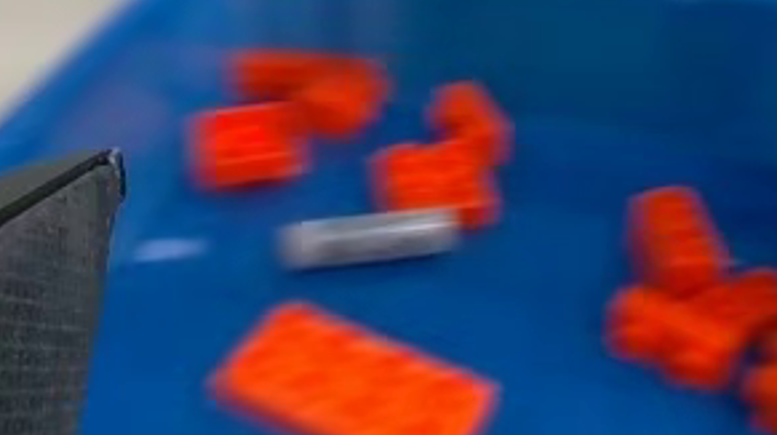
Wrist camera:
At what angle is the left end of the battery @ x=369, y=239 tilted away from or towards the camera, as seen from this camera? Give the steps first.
Ends: left x=278, y=249; right x=459, y=229
Axis, right to left (right, down, forward): [-0.98, 0.11, -0.15]
Result: 8° towards
